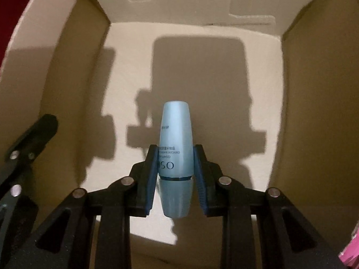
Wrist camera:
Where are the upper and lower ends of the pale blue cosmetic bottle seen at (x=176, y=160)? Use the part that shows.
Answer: (x=176, y=100) and (x=176, y=219)
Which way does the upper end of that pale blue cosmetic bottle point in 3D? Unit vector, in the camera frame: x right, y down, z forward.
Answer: (-0.01, -1.00, 0.08)
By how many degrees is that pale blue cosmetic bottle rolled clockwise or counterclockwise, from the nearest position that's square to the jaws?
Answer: 0 degrees.
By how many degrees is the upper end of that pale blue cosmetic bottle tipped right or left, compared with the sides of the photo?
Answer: 0 degrees.
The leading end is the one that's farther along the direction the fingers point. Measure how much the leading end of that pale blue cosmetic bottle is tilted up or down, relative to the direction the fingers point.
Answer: 61 degrees up.
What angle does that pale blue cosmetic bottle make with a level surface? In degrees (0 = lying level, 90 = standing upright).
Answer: 7 degrees.
